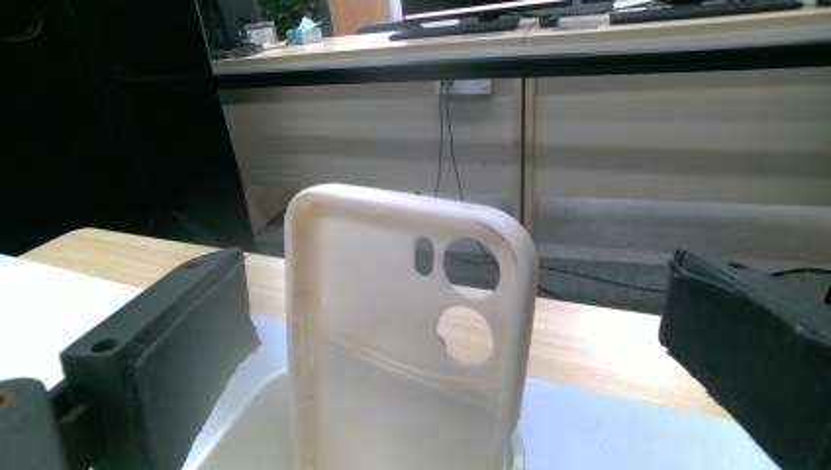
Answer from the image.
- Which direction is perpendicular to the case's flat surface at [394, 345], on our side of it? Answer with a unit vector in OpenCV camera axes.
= (-0.46, 0.22, -0.86)
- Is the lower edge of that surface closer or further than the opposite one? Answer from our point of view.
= further
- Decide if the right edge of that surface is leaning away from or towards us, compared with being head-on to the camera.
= towards us
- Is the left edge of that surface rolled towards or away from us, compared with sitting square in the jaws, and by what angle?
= 28 degrees away from us
